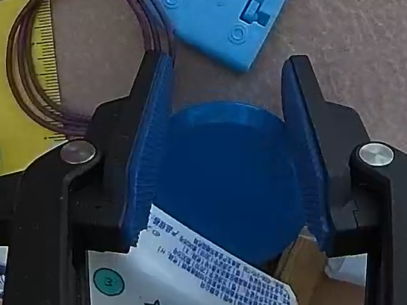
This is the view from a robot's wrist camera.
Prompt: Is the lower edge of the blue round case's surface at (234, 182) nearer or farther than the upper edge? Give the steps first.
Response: Normal (right, down, forward): [-0.07, 0.14, -0.99]
Result: Farther

